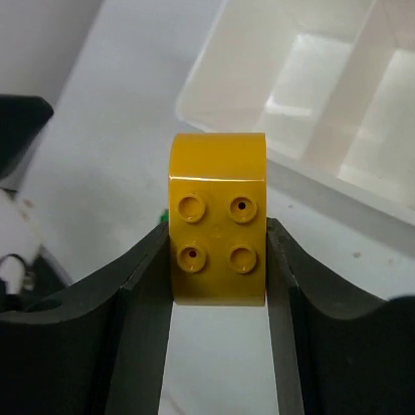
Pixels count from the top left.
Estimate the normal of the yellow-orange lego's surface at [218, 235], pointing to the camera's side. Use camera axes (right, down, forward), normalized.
(-0.12, 0.16, -0.98)

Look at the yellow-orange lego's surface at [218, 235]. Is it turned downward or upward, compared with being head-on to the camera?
down

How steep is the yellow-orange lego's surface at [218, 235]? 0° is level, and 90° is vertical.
38 deg

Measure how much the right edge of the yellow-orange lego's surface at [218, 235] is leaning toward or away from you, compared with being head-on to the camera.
toward by 5 deg

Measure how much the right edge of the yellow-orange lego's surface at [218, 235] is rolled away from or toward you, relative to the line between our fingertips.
toward by 2 deg

